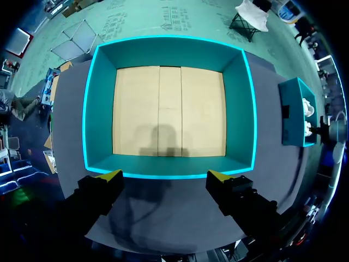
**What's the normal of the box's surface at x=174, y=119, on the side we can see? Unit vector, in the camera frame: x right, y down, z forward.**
x=0.07, y=0.03, z=-1.00

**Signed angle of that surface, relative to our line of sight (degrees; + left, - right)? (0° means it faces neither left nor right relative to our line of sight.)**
-4

